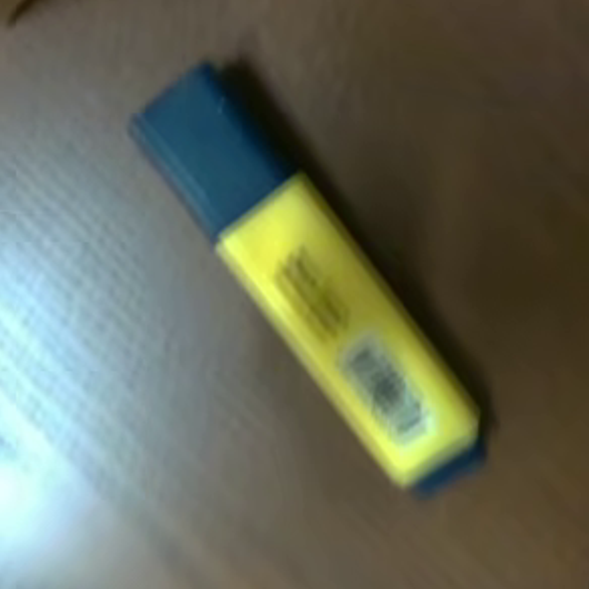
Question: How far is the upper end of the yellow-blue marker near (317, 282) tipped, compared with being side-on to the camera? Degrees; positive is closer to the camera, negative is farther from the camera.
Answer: 6

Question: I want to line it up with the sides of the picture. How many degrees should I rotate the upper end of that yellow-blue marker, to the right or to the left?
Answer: Turn it 36 deg to the right.

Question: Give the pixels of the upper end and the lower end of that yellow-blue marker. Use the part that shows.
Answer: (174, 85) and (456, 476)

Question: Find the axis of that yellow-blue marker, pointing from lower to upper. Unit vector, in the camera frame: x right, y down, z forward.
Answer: x=-0.59, y=-0.80, z=-0.09

